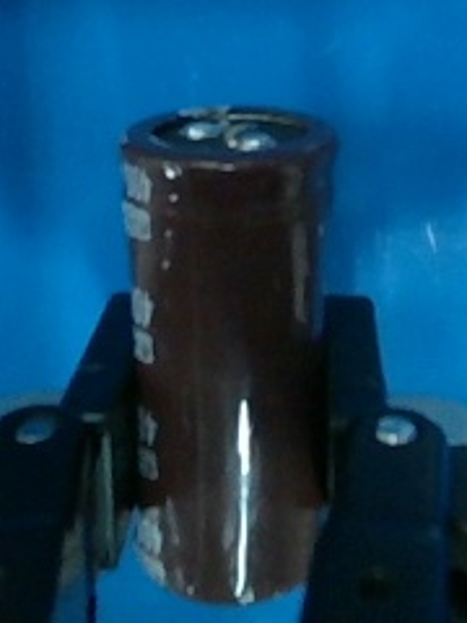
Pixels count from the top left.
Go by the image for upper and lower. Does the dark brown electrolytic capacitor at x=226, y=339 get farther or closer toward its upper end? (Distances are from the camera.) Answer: Closer.
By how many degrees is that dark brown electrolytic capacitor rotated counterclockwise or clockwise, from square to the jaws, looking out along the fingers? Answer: CW by 2°.
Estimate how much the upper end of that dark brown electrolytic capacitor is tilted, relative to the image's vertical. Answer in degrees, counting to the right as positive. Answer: 1
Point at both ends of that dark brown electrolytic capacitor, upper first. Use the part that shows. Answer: x=229, y=107 and x=223, y=604
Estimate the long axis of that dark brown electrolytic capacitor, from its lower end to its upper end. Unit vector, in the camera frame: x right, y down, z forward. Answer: x=0.00, y=-0.92, z=-0.39
